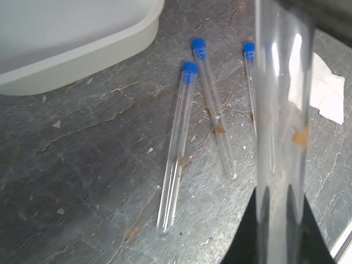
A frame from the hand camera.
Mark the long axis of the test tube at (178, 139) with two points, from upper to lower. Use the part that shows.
(190, 62) and (163, 235)
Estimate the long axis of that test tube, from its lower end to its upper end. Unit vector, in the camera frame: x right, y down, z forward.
x=0.11, y=-0.99, z=0.05
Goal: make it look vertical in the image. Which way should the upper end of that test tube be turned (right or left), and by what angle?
turn it left by 9°
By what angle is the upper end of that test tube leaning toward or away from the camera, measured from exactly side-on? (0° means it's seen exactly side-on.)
away by 1°
